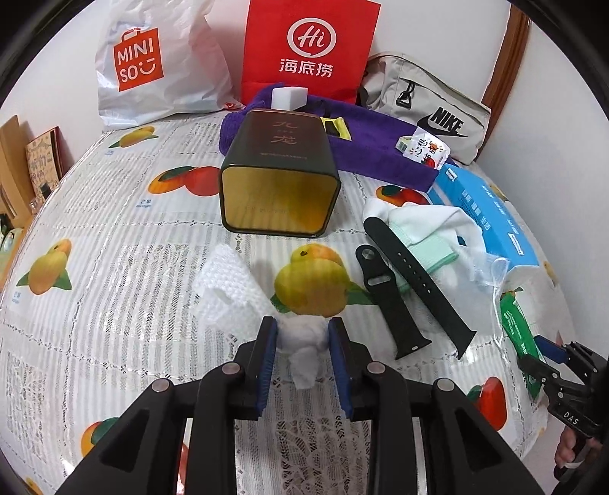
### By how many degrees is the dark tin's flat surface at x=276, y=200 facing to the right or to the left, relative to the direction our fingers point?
2° to the right

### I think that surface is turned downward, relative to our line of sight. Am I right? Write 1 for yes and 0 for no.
1

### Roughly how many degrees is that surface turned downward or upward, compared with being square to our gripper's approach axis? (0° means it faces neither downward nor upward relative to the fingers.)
40° downward

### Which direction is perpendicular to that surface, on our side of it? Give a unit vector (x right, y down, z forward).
[0.04, 0.78, -0.62]

